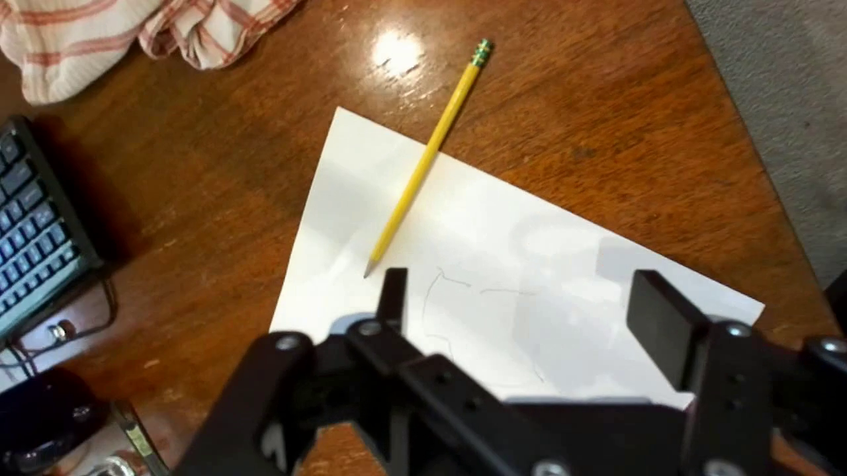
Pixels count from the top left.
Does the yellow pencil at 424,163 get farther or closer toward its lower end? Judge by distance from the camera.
farther

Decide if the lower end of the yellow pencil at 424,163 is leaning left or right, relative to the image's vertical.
left

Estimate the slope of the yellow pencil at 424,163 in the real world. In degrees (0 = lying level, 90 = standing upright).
0°

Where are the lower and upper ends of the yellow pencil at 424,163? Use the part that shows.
365,277 and 487,40

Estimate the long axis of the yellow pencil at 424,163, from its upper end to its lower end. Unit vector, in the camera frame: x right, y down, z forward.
x=-0.45, y=0.81, z=0.37

